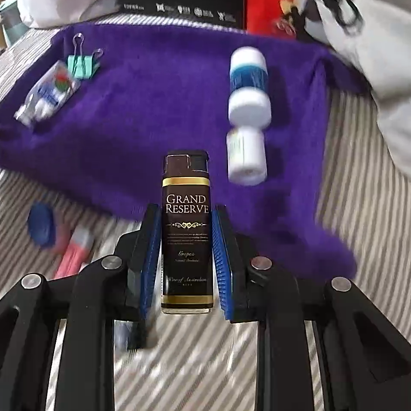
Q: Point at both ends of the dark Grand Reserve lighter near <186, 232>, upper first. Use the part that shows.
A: <185, 150> and <188, 313>
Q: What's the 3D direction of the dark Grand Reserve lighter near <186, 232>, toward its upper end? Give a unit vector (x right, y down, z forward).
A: [-0.04, -0.97, 0.24]
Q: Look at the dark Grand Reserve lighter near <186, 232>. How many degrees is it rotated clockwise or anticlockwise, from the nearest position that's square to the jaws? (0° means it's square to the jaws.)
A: 2 deg anticlockwise
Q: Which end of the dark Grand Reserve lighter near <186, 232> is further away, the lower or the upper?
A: upper
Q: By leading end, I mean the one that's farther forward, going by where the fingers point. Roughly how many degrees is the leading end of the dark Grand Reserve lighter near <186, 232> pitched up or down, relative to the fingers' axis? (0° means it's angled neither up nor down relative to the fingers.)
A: 48 deg up
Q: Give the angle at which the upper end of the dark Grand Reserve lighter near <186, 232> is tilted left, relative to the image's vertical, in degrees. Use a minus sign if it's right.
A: 1
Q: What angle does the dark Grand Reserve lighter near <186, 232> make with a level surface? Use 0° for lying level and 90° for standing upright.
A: 8 deg
